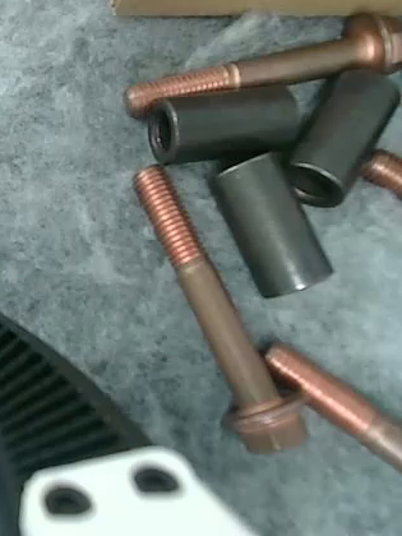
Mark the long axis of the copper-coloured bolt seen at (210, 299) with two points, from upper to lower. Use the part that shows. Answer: (146, 168) and (282, 449)
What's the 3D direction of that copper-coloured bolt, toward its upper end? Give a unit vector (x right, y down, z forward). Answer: x=-0.41, y=-0.91, z=0.09
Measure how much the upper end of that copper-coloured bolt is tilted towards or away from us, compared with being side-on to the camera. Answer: 2 deg away
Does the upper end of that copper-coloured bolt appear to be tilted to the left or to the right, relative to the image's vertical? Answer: Left
